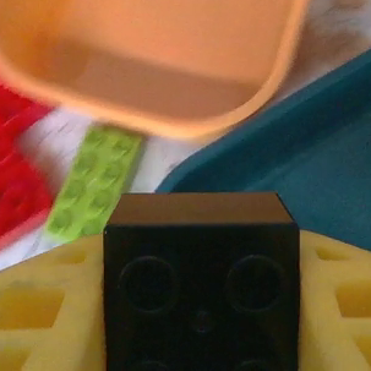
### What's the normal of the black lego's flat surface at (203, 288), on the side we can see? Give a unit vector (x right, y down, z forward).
x=-0.02, y=0.17, z=-0.98

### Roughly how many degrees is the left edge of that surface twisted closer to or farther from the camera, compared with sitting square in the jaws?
0°

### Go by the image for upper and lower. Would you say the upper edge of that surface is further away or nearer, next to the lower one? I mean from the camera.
nearer

